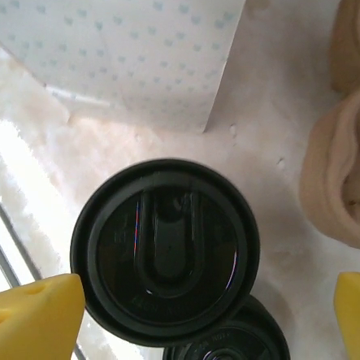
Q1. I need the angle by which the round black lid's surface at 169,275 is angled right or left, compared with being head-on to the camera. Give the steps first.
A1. Normal (right, down, forward): x=0.04, y=-0.13, z=-0.99
Result: 0 deg.

